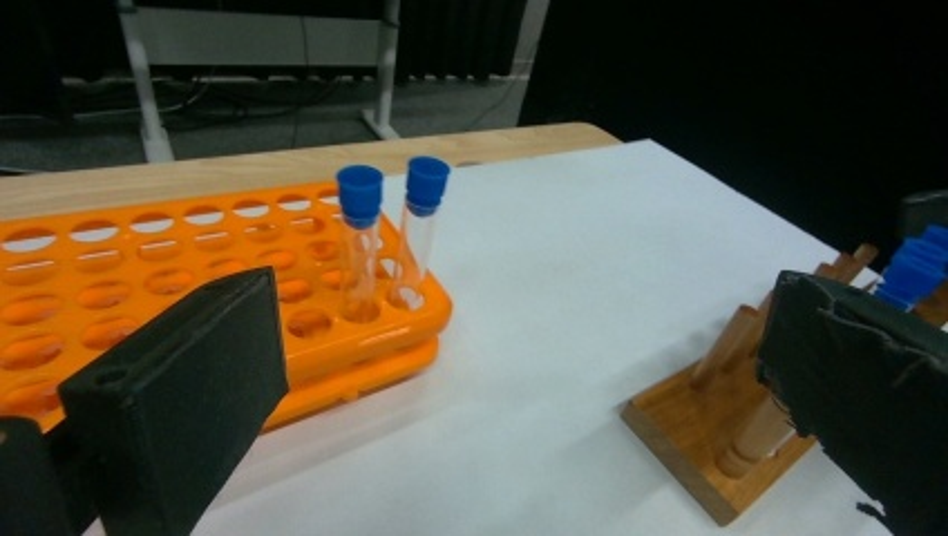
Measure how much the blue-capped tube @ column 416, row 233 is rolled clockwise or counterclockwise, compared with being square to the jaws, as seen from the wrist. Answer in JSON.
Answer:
{"direction": "CW", "degrees": 14}
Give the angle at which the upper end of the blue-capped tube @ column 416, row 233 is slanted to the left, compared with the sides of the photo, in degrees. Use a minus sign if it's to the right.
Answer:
-10
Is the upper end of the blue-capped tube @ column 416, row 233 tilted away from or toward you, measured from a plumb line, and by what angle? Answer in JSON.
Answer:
{"direction": "toward", "degrees": 3}
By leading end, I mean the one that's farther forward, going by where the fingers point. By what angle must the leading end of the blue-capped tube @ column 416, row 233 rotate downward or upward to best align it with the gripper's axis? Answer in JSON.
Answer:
{"turn": "up", "degrees": 66}
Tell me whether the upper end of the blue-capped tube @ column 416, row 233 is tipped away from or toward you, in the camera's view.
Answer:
toward
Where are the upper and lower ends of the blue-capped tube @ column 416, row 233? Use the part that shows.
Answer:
column 430, row 157 and column 402, row 308
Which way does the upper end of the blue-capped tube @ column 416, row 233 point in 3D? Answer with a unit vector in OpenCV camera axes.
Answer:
(0.22, -0.73, -0.65)
